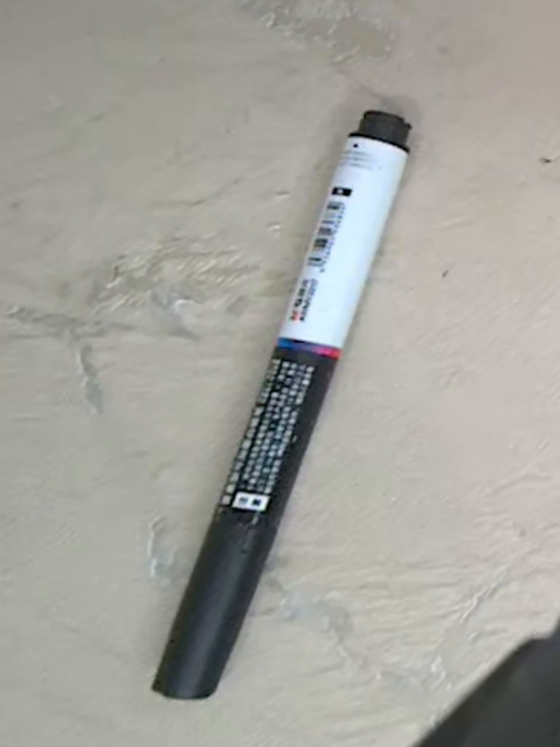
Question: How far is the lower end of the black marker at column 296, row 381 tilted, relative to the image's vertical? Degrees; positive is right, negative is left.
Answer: -20

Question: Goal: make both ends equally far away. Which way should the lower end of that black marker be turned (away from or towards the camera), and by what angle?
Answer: turn it away from the camera by 2 degrees

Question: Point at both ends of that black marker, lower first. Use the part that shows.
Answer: column 181, row 698 and column 393, row 114

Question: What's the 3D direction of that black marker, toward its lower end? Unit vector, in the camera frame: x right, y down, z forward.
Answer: [-0.27, 0.96, -0.04]

